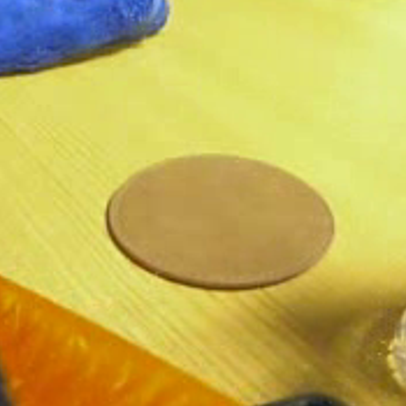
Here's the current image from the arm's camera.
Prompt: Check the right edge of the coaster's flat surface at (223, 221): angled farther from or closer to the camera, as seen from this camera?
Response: Farther from the camera

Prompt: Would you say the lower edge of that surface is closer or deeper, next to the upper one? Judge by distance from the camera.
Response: Closer

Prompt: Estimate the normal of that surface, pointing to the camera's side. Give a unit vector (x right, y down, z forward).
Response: [0.16, -0.77, -0.62]

